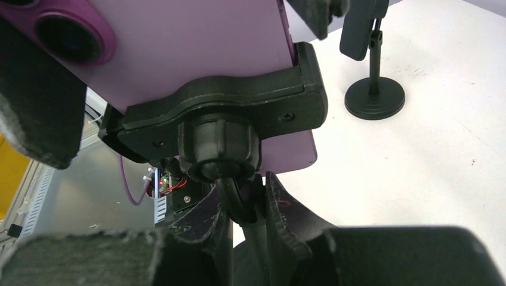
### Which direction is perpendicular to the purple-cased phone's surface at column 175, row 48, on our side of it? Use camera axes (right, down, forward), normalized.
(0.08, 0.80, -0.59)

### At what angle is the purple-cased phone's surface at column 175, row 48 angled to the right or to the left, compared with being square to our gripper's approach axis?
5 deg right

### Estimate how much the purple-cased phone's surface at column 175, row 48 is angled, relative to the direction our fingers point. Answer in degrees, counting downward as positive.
3

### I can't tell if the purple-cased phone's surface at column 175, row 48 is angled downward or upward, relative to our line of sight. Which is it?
down

